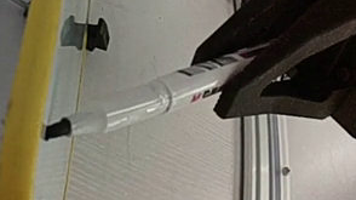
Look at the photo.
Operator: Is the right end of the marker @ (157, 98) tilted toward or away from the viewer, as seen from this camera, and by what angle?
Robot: 40° away
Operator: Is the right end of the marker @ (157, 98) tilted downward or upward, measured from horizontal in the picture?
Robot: up
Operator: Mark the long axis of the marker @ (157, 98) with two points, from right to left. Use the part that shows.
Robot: (266, 50) and (45, 138)
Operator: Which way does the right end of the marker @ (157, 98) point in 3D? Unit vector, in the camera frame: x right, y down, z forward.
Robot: (0.72, -0.30, 0.63)
